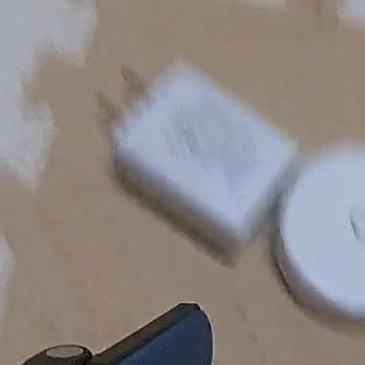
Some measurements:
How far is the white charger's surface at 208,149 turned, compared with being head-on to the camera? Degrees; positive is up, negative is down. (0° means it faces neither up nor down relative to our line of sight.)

25

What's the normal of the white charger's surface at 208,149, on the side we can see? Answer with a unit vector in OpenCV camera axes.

x=0.00, y=-0.38, z=-0.93

